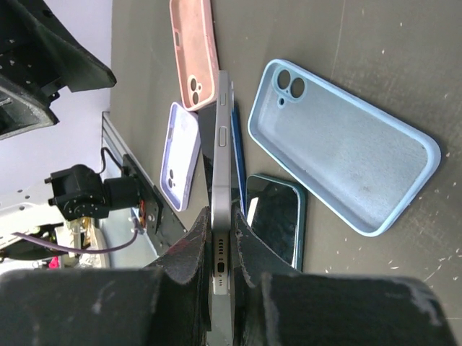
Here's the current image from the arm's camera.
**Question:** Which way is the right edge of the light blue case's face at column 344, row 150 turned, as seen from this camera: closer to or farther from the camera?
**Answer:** Closer.

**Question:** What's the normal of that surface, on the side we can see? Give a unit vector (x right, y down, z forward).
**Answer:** x=-0.81, y=0.12, z=-0.58

